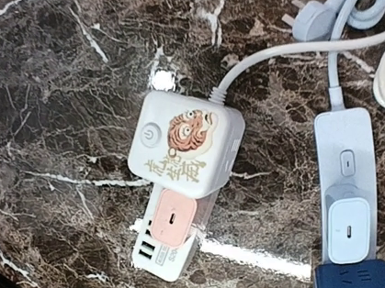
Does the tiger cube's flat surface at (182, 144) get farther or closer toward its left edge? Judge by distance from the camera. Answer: farther
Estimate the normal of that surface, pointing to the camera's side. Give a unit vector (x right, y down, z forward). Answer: (-0.32, 0.02, -0.95)
